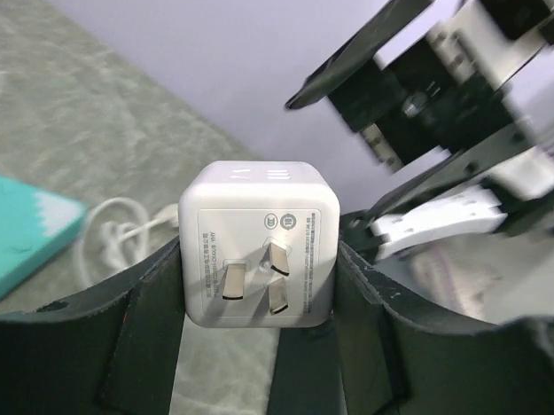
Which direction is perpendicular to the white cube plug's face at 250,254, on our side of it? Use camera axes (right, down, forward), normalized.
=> (0.05, 0.28, -0.96)
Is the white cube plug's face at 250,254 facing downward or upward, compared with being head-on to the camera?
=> downward
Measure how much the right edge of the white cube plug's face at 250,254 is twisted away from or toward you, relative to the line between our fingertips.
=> 4° away from me
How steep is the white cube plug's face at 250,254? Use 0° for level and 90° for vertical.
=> 68°
